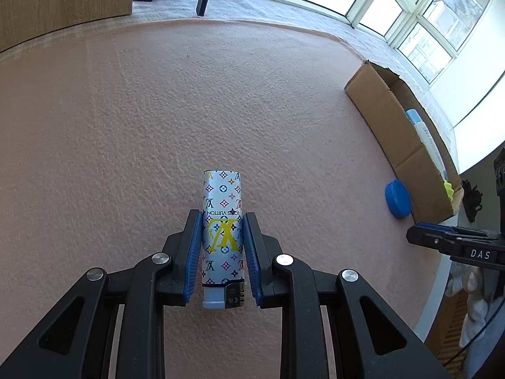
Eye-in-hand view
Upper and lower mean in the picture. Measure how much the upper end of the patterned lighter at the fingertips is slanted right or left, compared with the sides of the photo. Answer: 0 degrees.
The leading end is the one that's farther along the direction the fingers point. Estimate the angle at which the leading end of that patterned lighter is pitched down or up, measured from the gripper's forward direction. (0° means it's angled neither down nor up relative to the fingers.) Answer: 47 degrees up.
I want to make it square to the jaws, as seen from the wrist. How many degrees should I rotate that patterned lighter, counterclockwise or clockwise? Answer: 0 degrees.
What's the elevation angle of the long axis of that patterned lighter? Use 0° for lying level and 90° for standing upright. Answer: 4 degrees.
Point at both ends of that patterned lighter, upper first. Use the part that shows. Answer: (222, 170) and (223, 308)
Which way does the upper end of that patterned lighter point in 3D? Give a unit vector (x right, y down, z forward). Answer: [-0.06, -0.94, 0.34]
